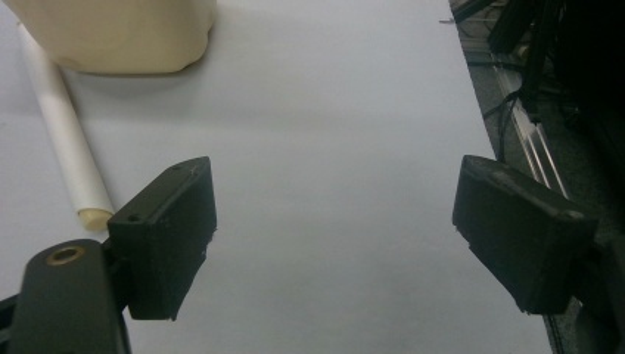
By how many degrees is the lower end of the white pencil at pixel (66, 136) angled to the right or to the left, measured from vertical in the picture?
Right by 19 deg
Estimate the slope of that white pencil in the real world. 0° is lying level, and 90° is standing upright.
1 deg
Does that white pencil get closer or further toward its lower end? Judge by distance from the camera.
Closer
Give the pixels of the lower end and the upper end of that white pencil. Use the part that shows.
(99, 230) and (27, 25)
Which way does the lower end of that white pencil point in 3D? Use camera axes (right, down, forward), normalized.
(0.54, 0.76, -0.37)
